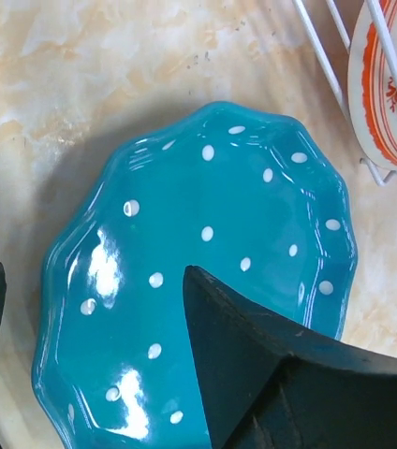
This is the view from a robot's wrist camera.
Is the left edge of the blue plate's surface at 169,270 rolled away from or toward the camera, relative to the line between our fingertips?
Toward.

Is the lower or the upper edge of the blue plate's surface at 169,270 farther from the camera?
Lower.

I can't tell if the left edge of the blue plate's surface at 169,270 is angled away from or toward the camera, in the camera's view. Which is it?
Toward.

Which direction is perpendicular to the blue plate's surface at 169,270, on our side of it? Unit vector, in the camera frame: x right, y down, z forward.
[0.64, 0.17, -0.75]

